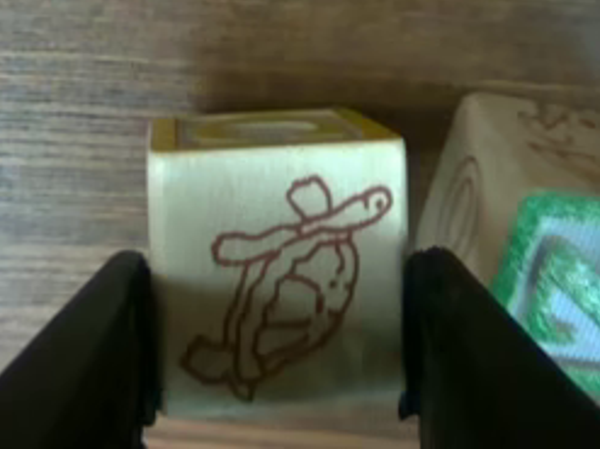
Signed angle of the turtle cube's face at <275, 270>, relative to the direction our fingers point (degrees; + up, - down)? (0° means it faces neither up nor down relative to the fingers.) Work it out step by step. Normal (right, down, forward): x=0.13, y=0.25, z=-0.96
Fingers: x=-0.01, y=-0.66, z=0.75
Result: 27
